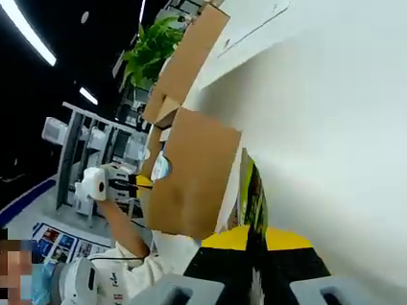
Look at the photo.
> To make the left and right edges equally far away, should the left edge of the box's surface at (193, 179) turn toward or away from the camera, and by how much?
turn it away from the camera by 18 degrees
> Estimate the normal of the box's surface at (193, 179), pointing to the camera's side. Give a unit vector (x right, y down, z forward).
[0.35, 0.03, -0.94]
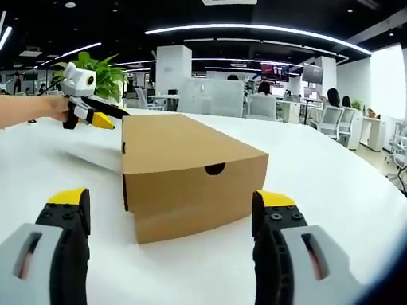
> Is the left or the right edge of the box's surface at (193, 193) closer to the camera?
the left edge
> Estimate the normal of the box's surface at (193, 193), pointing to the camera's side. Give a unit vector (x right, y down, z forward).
[0.45, 0.38, -0.81]
